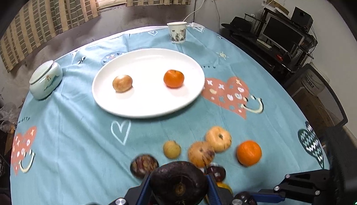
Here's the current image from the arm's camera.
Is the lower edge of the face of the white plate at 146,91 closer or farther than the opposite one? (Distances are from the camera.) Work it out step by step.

Normal (right, down, forward): x=0.10, y=-0.67, z=-0.74
Result: closer

